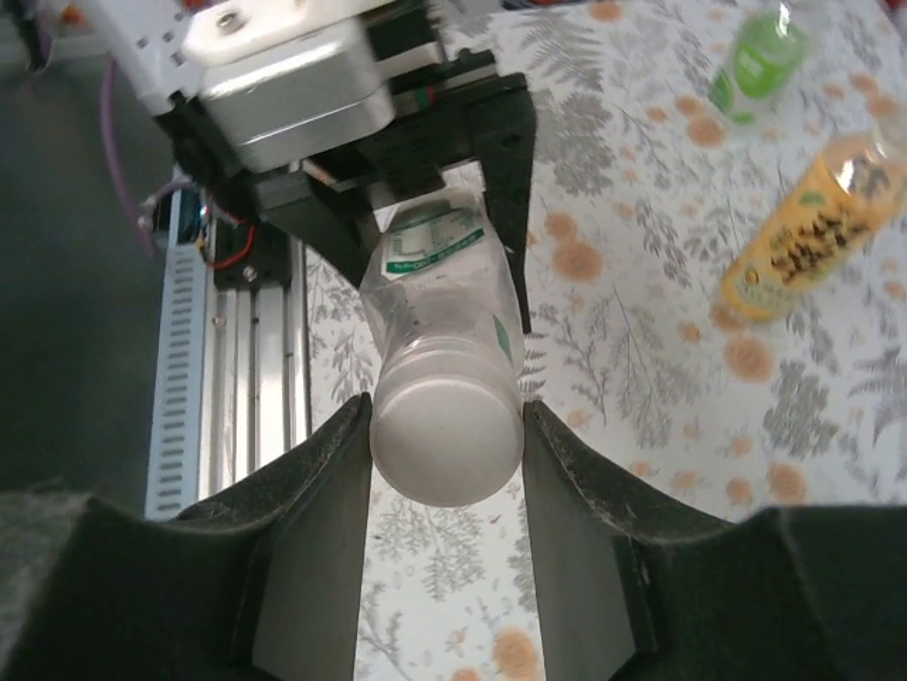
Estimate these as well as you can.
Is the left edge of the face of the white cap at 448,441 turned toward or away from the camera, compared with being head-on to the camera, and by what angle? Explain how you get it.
Normal (right, down, forward): [0.02, 0.34, -0.94]
Result: 1 degree toward.
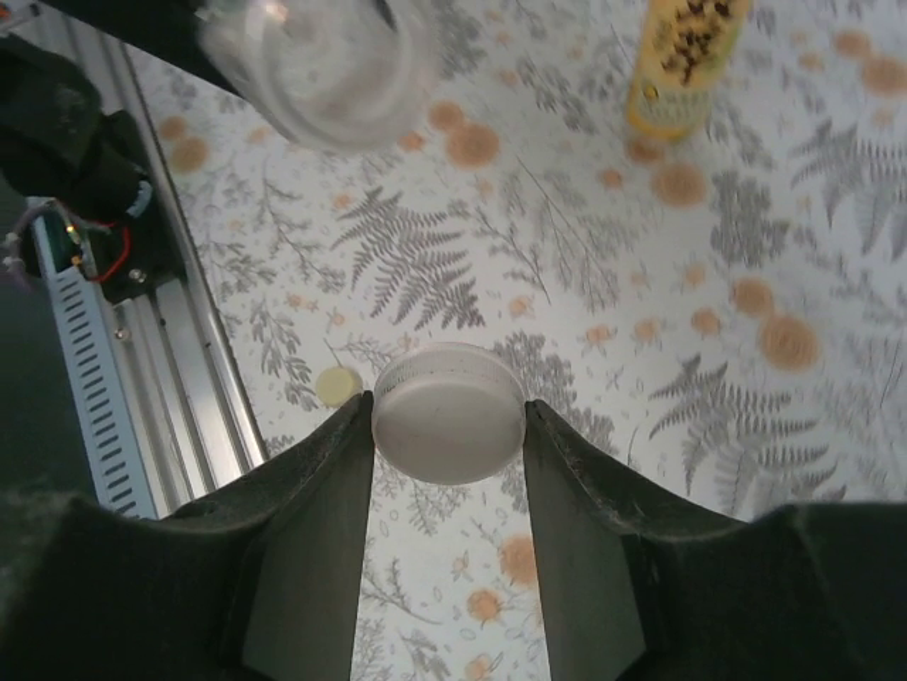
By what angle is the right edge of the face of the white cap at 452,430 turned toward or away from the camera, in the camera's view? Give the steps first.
Normal (right, down, forward): [0.00, 0.54, -0.84]
Result: 0 degrees.
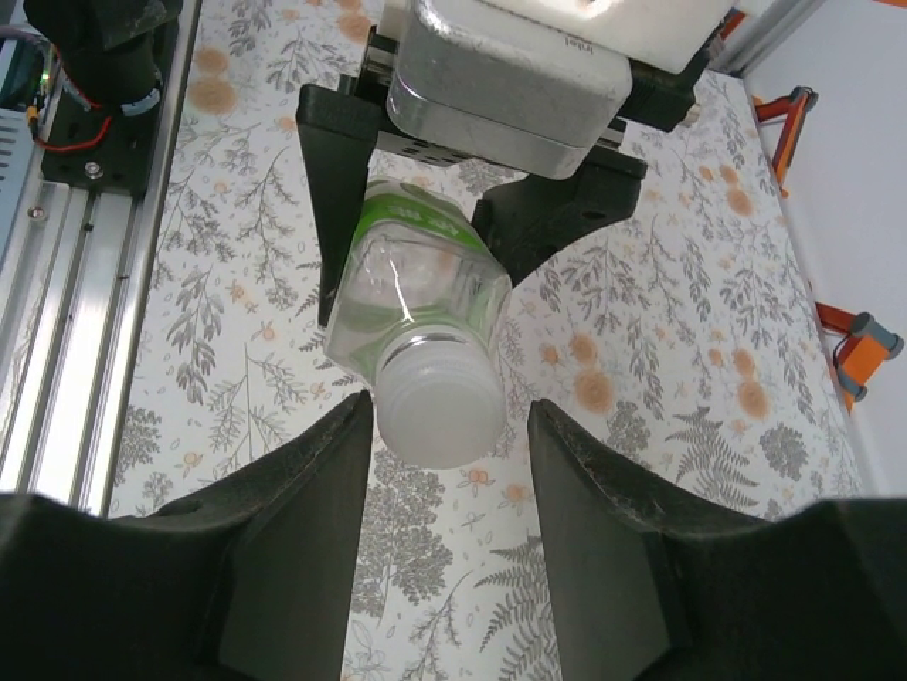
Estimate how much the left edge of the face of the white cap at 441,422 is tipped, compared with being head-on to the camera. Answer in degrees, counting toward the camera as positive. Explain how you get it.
Normal (right, down, forward): [0.17, 0.41, -0.89]
Result: 10
